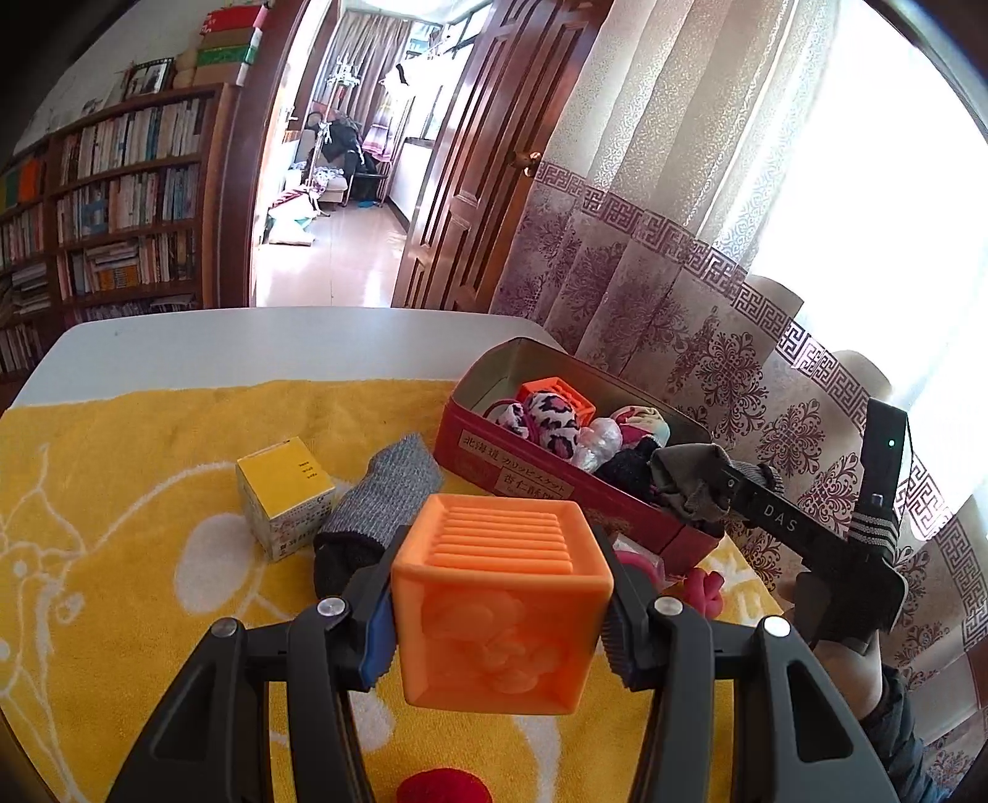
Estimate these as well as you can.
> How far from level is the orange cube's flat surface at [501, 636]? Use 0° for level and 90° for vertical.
61 degrees.
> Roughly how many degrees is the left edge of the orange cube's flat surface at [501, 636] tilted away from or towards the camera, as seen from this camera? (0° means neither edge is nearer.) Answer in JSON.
{"direction": "towards", "degrees": 1}
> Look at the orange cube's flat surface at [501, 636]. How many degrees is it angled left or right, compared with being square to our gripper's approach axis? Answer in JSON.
{"direction": "none", "degrees": 0}
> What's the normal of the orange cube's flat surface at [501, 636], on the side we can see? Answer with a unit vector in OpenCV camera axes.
[-0.01, 0.06, -1.00]
